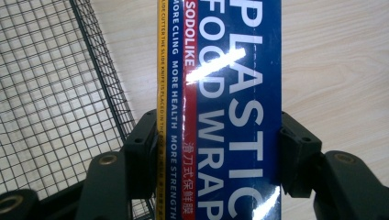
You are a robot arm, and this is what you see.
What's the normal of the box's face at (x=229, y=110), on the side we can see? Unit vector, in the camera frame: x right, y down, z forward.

x=0.09, y=-0.02, z=-1.00

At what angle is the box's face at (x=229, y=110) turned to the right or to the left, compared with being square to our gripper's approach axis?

5 degrees right

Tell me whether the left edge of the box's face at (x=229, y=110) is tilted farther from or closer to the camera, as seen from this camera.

Closer

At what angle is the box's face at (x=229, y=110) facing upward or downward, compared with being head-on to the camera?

1 degree up

